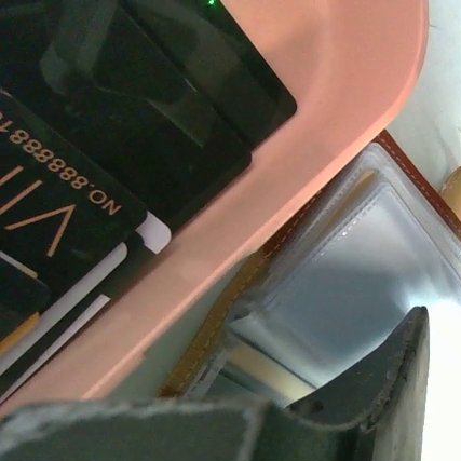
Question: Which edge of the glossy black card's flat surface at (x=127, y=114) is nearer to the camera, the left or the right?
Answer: left

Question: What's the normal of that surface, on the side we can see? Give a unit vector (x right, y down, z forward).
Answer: x=0.47, y=-0.05, z=-0.88

